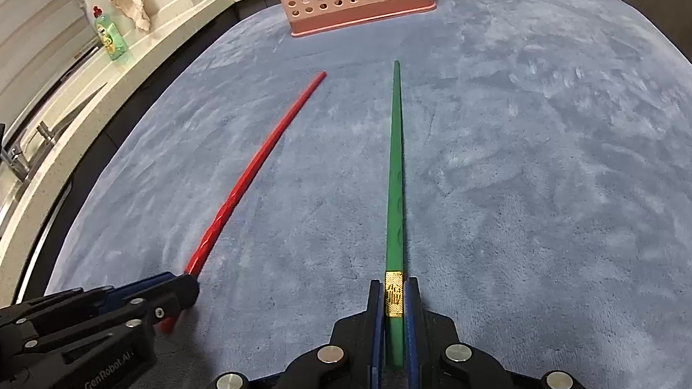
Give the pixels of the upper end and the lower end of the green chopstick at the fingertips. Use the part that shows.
<397, 61> and <394, 367>
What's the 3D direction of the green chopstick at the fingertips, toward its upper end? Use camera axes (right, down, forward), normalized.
x=0.11, y=-0.72, z=0.69
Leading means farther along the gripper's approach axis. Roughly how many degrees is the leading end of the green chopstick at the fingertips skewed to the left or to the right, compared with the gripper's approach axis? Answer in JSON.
{"direction": "none", "degrees": 0}
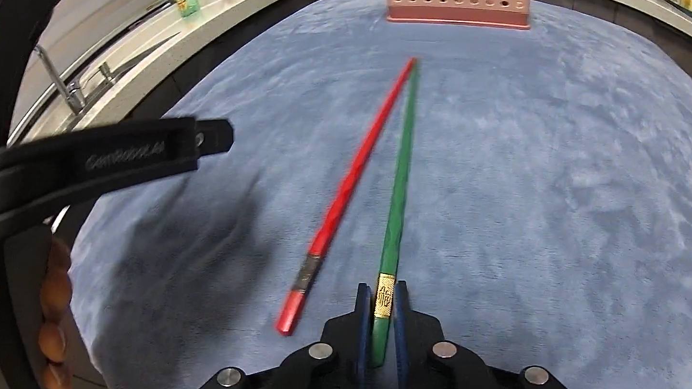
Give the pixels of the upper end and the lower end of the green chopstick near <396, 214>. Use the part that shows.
<416, 60> and <373, 367>
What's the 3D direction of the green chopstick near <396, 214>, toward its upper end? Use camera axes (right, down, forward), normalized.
x=0.21, y=-0.78, z=0.59
